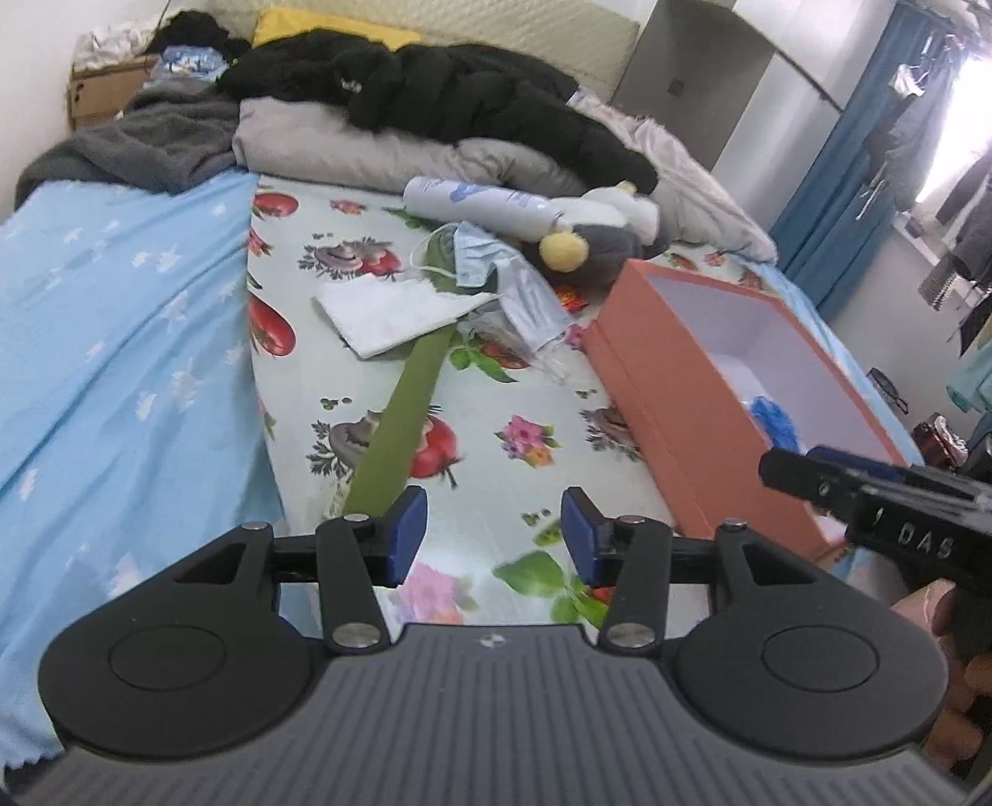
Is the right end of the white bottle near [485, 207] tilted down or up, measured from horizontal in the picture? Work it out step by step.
Ends: right [566, 225]; left [403, 194]
Result: down

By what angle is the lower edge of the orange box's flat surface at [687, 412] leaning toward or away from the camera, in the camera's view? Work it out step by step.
Normal (right, down, forward): (-0.90, -0.02, -0.43)
Result: 0 degrees

